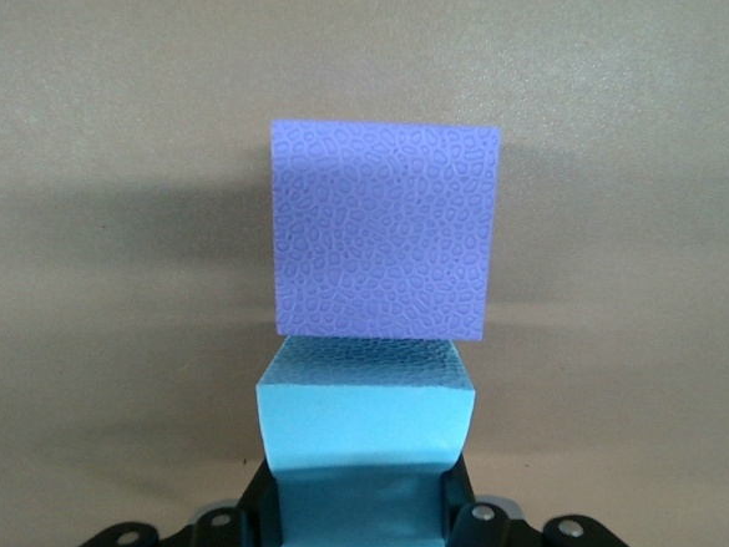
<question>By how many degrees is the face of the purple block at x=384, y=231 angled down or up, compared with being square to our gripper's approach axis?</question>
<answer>8° down.</answer>
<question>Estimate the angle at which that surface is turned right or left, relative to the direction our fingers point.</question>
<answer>2° left.</answer>
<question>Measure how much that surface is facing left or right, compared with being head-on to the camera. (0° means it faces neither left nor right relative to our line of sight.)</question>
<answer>2° left.</answer>
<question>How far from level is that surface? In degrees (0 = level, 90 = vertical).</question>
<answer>2°.</answer>
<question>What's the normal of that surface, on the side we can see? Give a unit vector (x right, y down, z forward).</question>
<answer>x=-0.08, y=0.20, z=-0.98</answer>
